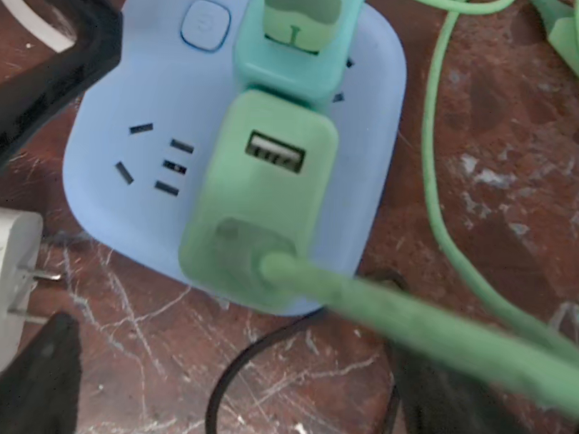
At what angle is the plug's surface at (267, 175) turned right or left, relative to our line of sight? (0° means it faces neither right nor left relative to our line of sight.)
Right by 2°

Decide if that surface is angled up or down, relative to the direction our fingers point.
Up

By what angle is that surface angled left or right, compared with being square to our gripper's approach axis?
Left by 4°

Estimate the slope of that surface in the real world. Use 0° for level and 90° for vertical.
0°

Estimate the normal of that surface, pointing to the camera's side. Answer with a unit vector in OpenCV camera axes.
x=0.07, y=0.03, z=-1.00

